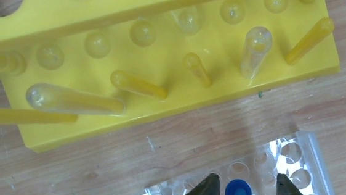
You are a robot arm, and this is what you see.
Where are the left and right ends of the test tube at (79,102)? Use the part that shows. (25,95) and (124,108)
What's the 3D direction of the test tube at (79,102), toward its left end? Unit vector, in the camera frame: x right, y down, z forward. [-0.27, -0.09, -0.96]
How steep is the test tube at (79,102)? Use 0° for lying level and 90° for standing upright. 87°
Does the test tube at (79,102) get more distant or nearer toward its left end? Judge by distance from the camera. Nearer
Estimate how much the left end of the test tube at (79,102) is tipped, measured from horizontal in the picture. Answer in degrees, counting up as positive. 7
